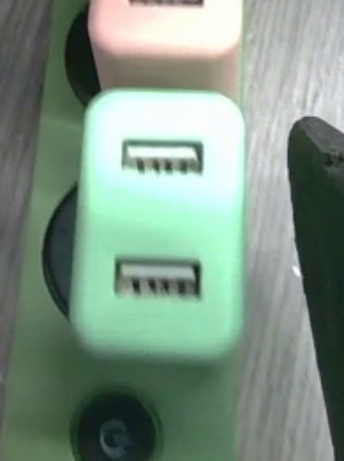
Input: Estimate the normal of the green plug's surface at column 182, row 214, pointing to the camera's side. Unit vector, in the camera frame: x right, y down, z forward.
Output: [-0.03, -0.12, -0.99]
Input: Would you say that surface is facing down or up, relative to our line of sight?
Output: up
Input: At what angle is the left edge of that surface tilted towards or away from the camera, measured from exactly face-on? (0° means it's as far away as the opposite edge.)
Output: 1 deg away from the camera
